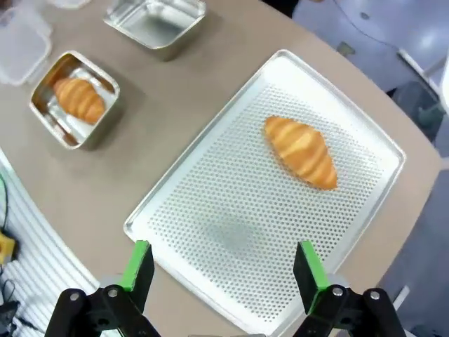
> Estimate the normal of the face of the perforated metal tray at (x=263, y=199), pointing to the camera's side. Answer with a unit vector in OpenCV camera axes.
(-0.02, -0.16, -0.99)
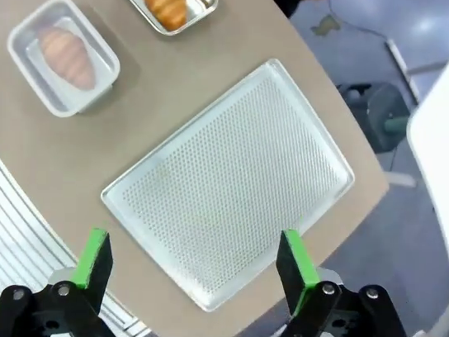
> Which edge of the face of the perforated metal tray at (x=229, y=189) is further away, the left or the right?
right
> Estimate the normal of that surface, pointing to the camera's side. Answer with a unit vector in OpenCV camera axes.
(0.25, 0.07, -0.97)
